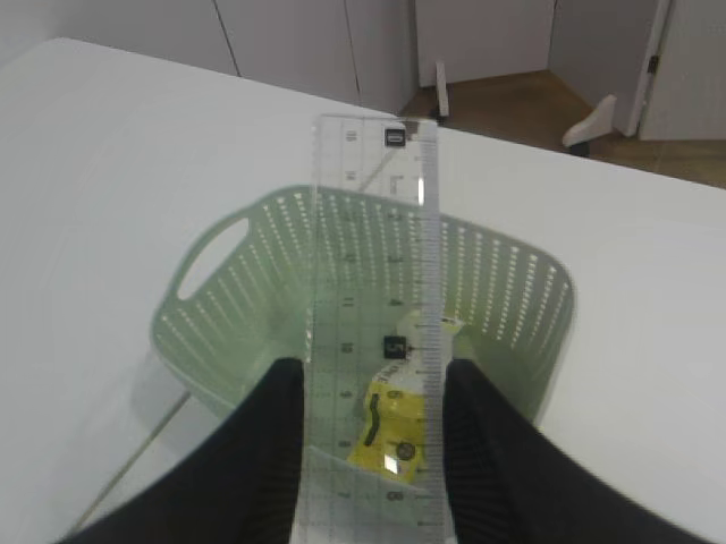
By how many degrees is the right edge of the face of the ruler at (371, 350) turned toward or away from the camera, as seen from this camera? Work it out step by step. Normal (right, down, forward): (0.06, -0.18, -0.98)
Result: away from the camera by 4 degrees
